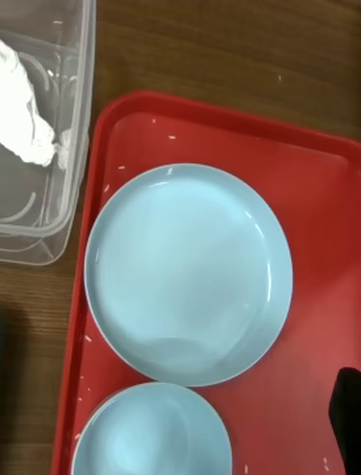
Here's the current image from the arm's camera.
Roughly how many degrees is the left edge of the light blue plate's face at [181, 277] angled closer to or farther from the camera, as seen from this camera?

21° closer

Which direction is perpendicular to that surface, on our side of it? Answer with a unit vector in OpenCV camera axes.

x=0.35, y=-0.13, z=-0.93

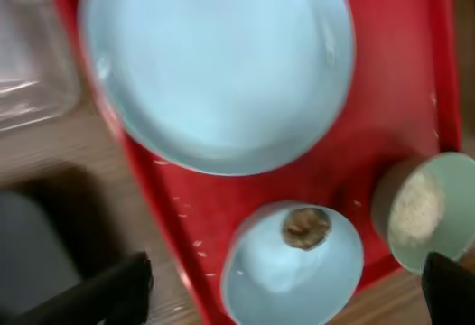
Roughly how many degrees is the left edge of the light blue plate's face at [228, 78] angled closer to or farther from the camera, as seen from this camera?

9° closer

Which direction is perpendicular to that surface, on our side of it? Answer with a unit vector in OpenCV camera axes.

x=0.17, y=0.23, z=-0.96

